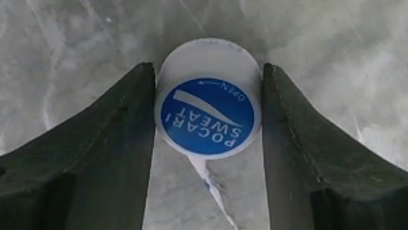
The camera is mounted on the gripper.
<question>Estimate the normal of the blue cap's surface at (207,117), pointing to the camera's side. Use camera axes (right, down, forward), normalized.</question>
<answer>[-0.05, 0.48, -0.88]</answer>
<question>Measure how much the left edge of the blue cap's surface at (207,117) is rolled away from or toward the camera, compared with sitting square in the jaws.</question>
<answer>0 degrees</answer>
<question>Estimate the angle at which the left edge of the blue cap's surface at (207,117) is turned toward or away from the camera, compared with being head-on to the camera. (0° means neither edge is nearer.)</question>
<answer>Away by 3 degrees</answer>
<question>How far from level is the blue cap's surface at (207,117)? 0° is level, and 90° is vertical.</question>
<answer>7 degrees</answer>
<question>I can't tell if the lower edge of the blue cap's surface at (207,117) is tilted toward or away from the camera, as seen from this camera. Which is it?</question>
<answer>Away</answer>
